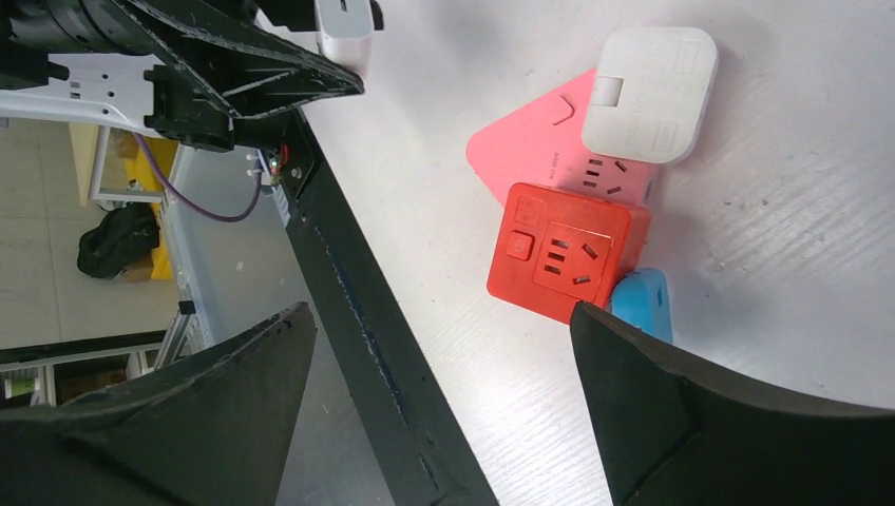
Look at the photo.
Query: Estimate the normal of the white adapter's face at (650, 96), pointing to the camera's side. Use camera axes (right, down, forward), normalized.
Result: (-0.52, 0.04, -0.85)
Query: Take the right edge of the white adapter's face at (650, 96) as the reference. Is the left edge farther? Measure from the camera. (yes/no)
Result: Yes.
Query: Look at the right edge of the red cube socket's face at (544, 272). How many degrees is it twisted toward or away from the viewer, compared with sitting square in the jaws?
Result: 30° toward.
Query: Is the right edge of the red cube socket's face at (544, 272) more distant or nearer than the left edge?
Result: Nearer.
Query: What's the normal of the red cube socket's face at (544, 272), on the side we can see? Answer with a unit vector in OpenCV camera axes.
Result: (-0.50, 0.05, -0.87)
